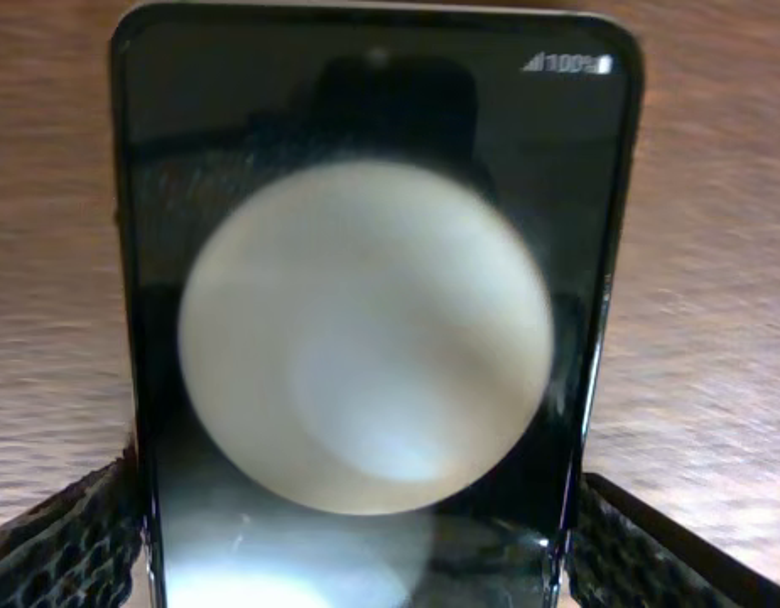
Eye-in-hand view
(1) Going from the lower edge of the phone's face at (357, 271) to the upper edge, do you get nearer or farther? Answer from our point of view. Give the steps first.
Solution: Normal (right, down, forward): [0.07, 0.25, -0.97]
Result: nearer
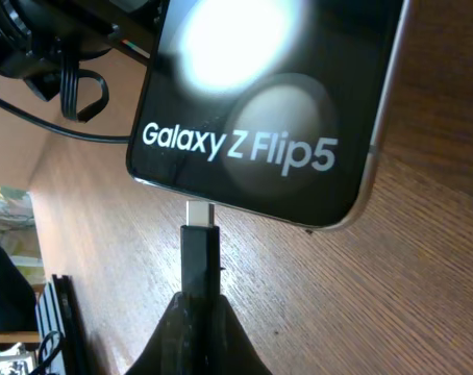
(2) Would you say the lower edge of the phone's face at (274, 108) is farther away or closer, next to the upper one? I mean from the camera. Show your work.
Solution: Normal (right, down, forward): [-0.50, -0.15, -0.85]
Result: closer
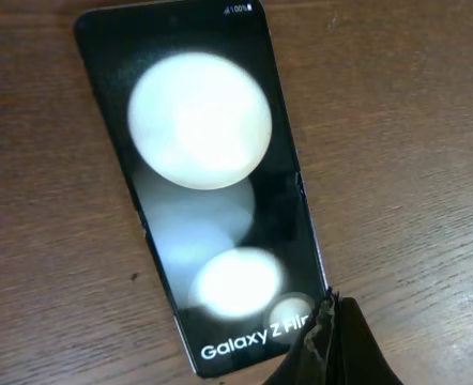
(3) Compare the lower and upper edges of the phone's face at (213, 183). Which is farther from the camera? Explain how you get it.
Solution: Normal (right, down, forward): [0.00, 0.17, -0.99]
Result: lower
